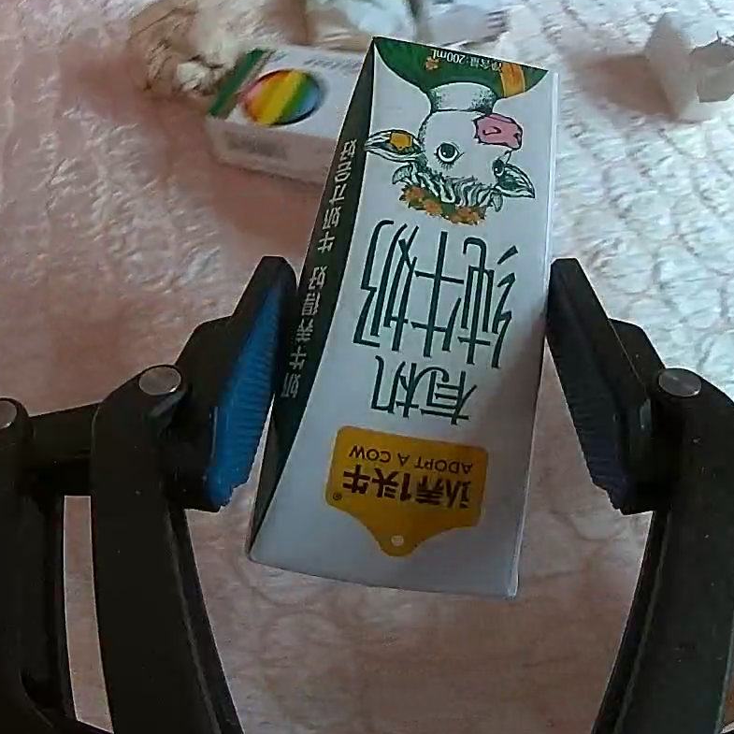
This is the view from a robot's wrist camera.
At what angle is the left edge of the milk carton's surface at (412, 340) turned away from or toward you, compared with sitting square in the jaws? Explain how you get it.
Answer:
Normal (right, down, forward): [0.03, -0.15, -0.99]
Line between the fingertips: [1.00, 0.02, -0.07]
Result: Toward me by 6 deg.
